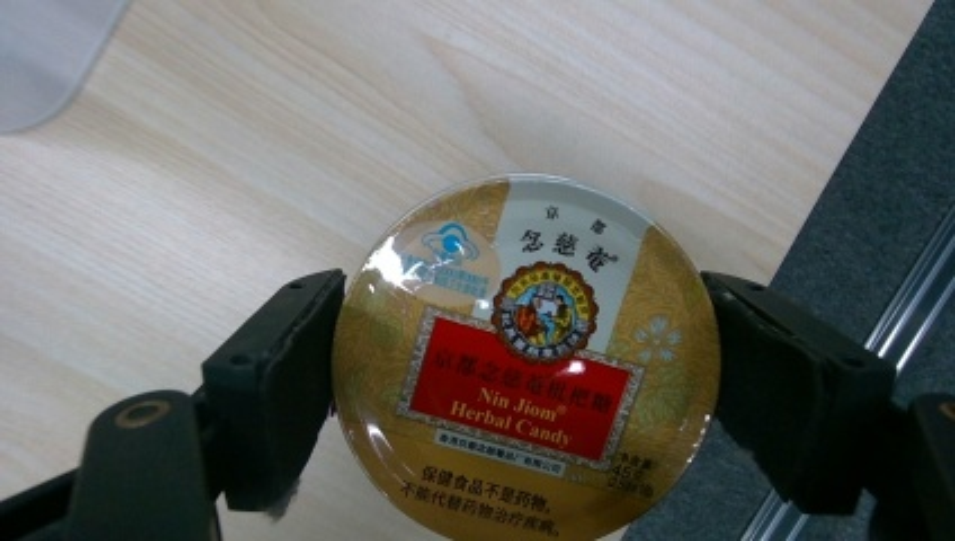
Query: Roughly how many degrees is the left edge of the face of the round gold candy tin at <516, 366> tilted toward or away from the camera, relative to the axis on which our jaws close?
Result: 1° toward the camera
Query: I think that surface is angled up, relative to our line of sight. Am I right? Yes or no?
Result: no
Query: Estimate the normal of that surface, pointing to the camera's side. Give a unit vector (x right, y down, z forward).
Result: [0.02, 0.08, -1.00]
